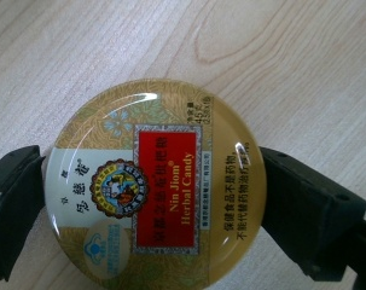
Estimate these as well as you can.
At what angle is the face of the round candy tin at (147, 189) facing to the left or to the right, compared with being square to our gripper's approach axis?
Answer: left by 1 degree
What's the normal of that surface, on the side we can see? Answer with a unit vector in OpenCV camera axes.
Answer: [0.24, 0.00, -0.97]
